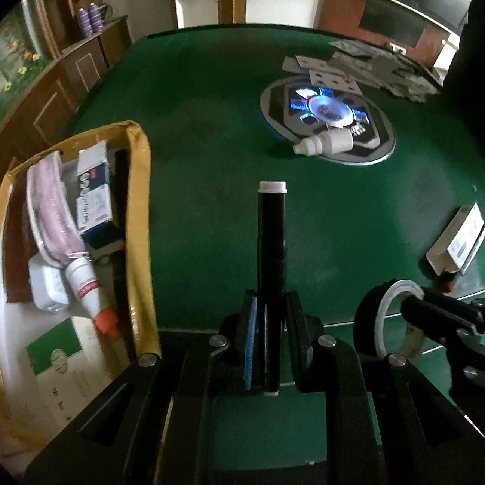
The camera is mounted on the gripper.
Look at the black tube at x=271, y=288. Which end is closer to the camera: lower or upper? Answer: The upper end.
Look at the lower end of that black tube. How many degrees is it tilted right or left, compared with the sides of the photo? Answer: Left by 1 degree.
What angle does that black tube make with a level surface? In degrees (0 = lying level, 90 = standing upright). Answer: 26 degrees.
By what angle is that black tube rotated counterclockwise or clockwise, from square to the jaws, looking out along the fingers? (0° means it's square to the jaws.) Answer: Clockwise by 1 degree.
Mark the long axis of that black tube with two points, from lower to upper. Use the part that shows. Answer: x=268, y=393 and x=273, y=181
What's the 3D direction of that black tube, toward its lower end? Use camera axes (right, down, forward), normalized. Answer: x=-0.01, y=0.99, z=0.11
